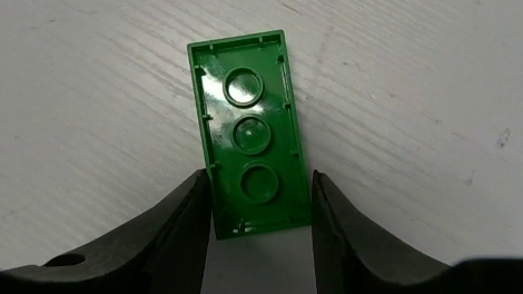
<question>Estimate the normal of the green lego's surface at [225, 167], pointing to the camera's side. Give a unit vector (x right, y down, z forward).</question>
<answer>(-0.02, -0.02, -1.00)</answer>
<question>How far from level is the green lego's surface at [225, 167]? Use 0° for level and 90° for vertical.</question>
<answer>2 degrees</answer>
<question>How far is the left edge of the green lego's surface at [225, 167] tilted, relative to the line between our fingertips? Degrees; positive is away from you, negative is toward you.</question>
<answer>-1</answer>
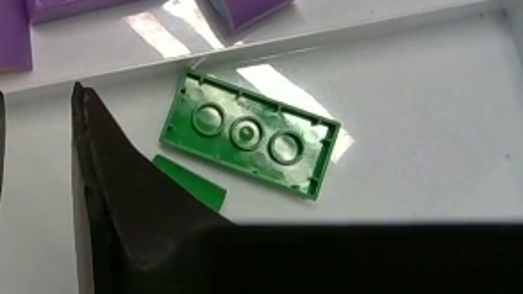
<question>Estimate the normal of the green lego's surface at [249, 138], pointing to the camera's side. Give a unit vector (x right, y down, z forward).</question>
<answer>(0.12, -0.05, -0.99)</answer>
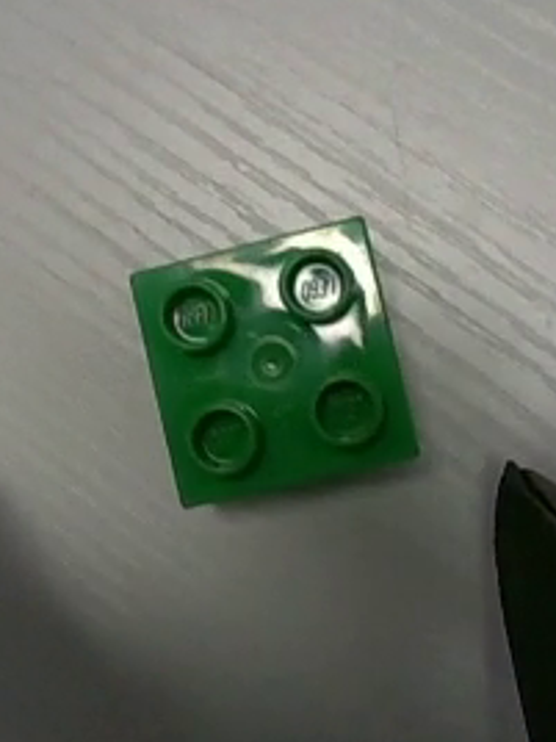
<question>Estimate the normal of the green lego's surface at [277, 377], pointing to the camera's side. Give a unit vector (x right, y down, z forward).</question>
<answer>(-0.07, 0.00, -1.00)</answer>
